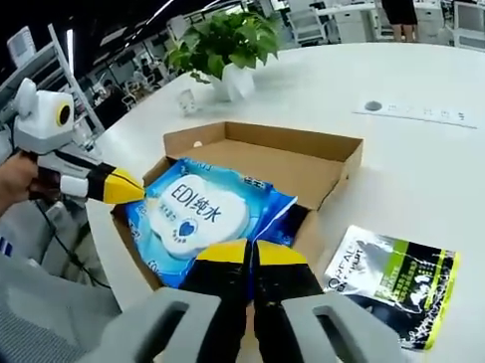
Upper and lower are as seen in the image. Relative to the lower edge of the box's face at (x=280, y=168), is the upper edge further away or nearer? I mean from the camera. Further away.
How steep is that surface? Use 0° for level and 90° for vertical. 27°.
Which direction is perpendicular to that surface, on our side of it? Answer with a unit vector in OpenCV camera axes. [-0.05, -0.91, -0.41]
